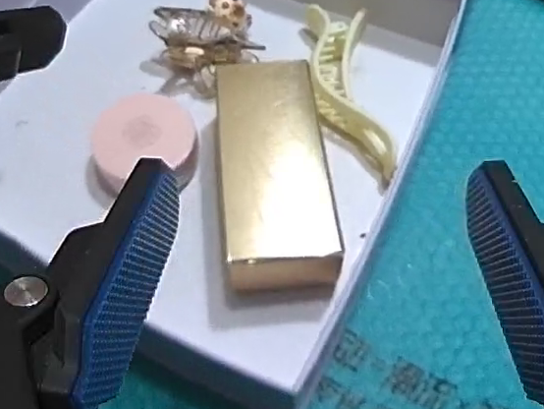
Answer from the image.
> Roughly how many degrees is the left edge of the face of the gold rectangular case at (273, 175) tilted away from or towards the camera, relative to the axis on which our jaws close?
towards the camera by 2 degrees
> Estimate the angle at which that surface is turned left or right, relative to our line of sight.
left by 2 degrees
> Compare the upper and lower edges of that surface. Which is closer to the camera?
the lower edge
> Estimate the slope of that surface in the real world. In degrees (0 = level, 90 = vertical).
0 degrees
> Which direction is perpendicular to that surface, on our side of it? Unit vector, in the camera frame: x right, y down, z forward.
(-0.03, -0.47, -0.88)
